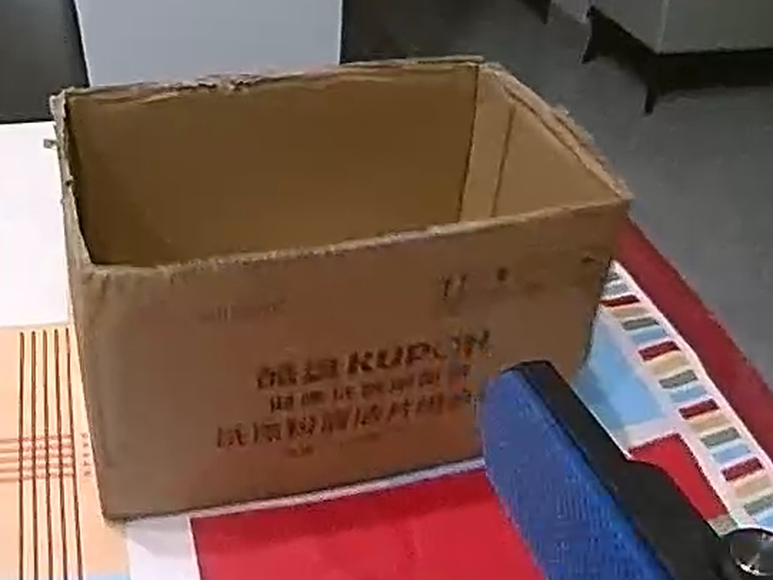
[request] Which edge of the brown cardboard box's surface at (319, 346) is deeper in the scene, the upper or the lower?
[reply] the lower edge
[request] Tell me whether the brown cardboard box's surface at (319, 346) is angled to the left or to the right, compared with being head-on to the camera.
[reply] to the right
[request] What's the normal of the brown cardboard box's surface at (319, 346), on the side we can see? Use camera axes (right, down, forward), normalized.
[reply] (0.34, 0.63, -0.70)
